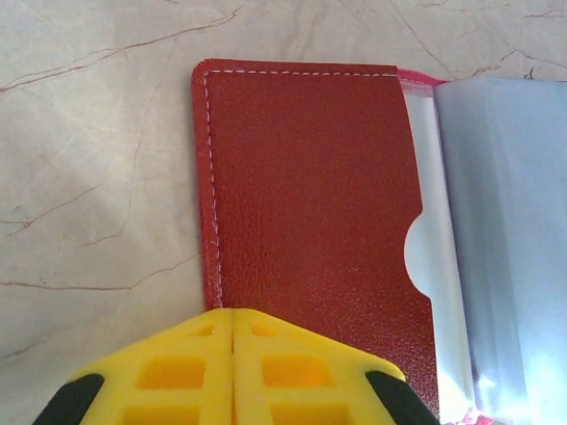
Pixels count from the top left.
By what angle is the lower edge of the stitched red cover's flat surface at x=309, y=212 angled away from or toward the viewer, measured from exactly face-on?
toward the viewer by 5 degrees
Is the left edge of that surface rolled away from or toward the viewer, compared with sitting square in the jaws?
toward the viewer
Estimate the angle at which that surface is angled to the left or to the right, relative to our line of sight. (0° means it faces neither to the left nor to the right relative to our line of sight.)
to the right by 26 degrees
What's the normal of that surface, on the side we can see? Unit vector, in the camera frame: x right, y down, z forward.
[0.38, -0.08, -0.92]
